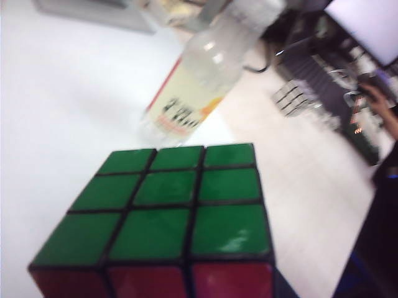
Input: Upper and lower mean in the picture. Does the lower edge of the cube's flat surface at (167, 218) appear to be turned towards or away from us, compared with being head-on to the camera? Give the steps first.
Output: Normal (right, down, forward): (-0.14, -0.89, -0.44)
Result: towards
